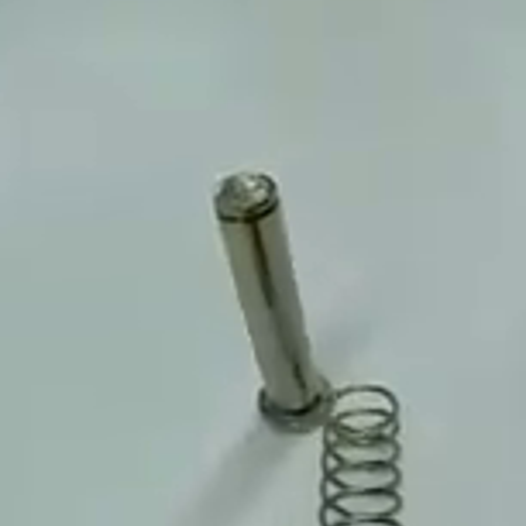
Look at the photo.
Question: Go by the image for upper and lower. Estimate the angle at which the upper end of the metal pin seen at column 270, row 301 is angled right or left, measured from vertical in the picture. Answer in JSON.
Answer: {"direction": "left", "degrees": 15}

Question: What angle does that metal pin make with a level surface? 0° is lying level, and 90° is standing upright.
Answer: 89 degrees

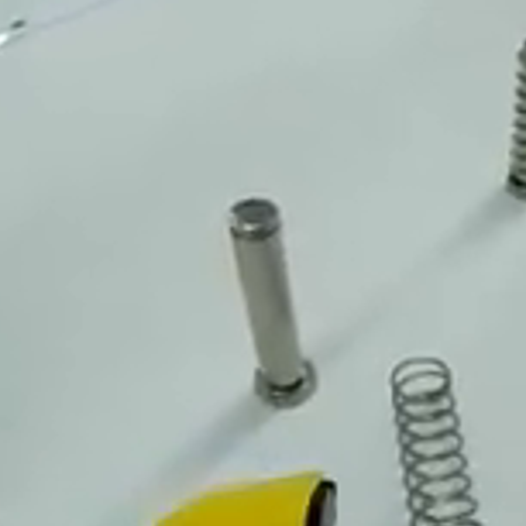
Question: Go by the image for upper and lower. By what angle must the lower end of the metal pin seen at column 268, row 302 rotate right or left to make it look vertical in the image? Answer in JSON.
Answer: {"turn": "left", "degrees": 10}

